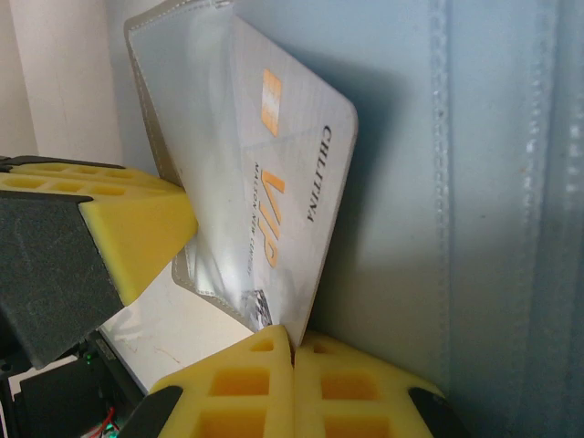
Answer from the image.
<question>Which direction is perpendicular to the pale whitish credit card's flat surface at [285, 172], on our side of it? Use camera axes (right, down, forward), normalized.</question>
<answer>x=-0.84, y=0.16, z=-0.51</answer>
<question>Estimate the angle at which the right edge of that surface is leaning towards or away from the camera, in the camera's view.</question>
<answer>59 deg towards</answer>
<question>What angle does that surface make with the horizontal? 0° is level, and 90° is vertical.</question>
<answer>8 deg</answer>
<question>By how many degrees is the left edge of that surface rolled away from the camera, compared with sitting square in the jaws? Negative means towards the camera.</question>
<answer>57</answer>
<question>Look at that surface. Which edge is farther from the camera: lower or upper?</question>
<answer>lower</answer>
